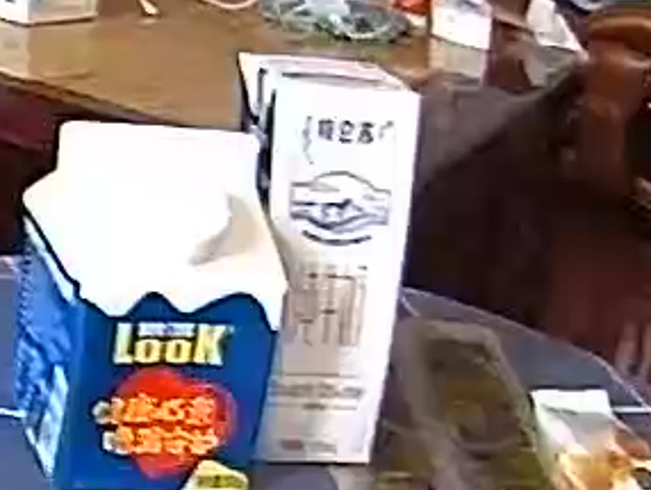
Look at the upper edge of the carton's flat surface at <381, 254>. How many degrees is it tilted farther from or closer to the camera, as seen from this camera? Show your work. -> Normal (right, down, forward): x=0.34, y=0.35, z=-0.87
Result: Closer to the camera by 23°.
